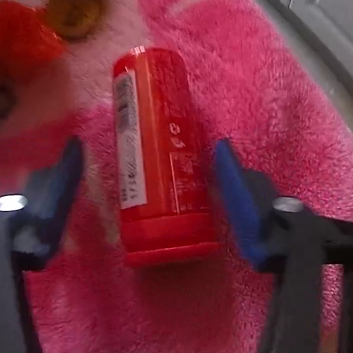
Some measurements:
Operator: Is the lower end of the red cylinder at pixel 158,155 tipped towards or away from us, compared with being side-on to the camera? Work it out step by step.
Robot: Ends: lower 172,262; upper 143,46
Axis, upper to lower (right, down, forward): (0.15, 0.95, -0.26)
Result: towards
